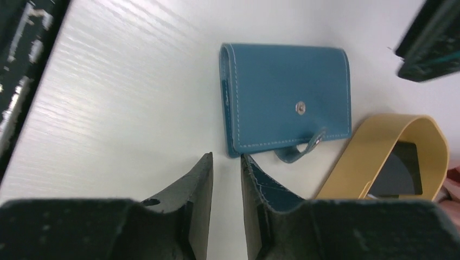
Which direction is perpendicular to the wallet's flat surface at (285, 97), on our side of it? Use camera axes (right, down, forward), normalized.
[0.38, 0.02, -0.92]
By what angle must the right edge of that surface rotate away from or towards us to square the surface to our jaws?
turn it 22 degrees towards us
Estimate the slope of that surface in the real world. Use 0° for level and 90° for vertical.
8 degrees
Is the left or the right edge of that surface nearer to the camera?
the left edge
